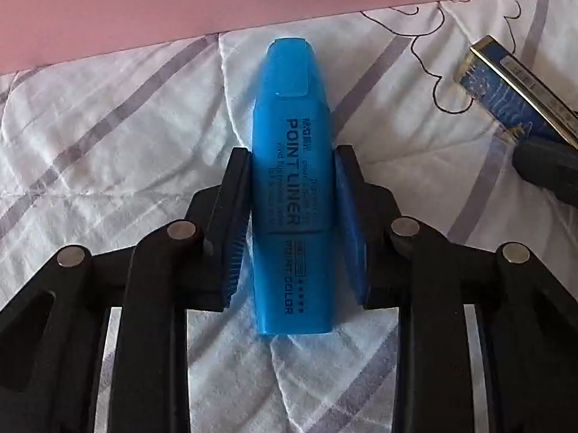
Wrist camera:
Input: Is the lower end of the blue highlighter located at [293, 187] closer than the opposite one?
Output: yep
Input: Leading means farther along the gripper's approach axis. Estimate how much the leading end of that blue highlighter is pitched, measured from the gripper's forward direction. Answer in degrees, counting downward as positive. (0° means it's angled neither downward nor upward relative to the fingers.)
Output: -41
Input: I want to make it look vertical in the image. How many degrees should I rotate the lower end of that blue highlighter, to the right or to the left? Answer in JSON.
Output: {"turn": "left", "degrees": 2}
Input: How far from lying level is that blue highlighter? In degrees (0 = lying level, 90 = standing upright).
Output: 6°
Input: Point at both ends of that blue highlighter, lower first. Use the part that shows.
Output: [298, 334] and [287, 38]
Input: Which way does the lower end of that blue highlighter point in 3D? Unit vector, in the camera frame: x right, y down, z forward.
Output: (0.03, 0.99, -0.17)
